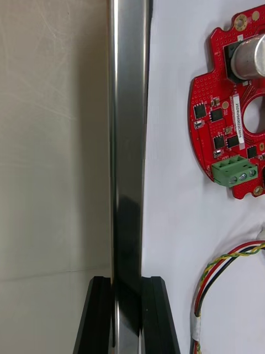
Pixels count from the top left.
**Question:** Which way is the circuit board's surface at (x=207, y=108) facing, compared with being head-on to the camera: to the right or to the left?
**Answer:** to the right

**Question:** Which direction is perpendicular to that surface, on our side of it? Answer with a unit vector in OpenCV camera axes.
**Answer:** [0.15, 0.27, -0.95]

